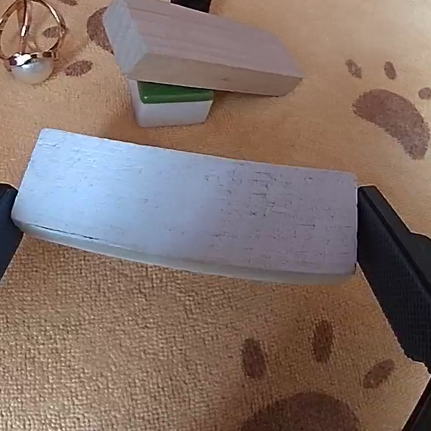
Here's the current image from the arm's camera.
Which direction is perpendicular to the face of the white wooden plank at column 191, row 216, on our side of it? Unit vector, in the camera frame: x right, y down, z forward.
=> (0.07, -0.31, -0.95)
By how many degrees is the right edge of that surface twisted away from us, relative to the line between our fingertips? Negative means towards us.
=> -1
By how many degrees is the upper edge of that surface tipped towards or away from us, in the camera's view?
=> Away by 18°
